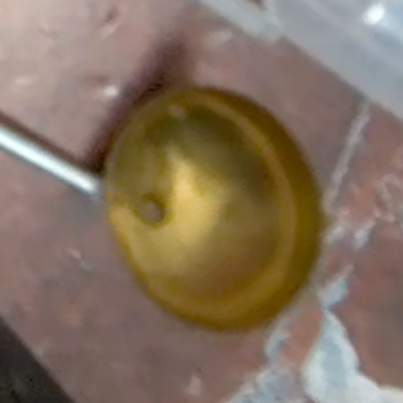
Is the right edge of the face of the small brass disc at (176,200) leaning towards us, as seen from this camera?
Yep
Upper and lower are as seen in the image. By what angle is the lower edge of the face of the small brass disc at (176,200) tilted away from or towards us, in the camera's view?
3 degrees away from us
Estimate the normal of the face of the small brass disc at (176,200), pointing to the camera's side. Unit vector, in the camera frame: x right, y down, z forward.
x=-0.47, y=0.04, z=-0.88
